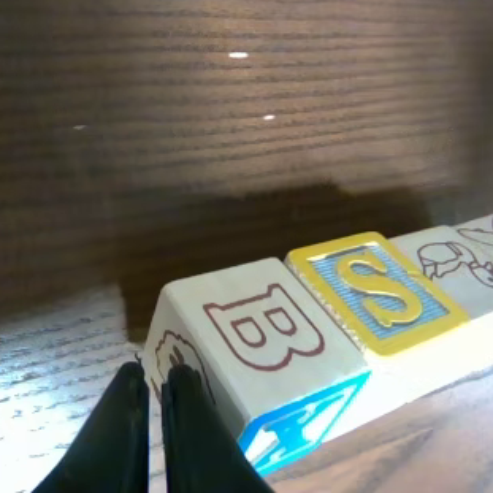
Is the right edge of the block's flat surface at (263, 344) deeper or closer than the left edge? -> deeper
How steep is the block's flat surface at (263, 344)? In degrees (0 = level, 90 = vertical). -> 58 degrees
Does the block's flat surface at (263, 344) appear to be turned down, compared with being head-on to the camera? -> no
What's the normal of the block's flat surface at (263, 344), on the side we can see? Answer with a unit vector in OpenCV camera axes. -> x=0.26, y=-0.73, z=-0.63
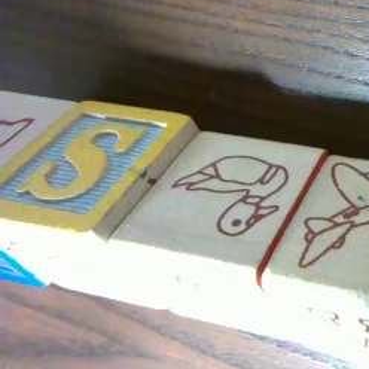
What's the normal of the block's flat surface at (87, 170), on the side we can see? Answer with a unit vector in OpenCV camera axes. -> x=-0.44, y=-0.58, z=-0.69
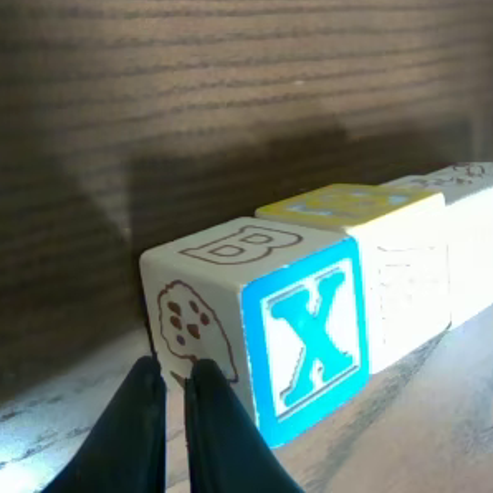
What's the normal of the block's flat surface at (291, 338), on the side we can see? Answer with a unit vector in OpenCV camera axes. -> x=0.63, y=0.15, z=-0.77
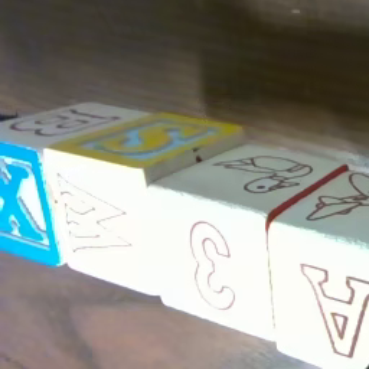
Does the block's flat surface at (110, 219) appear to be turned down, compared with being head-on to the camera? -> yes
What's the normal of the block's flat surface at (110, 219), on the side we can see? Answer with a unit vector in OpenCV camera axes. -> x=-0.72, y=0.32, z=-0.62
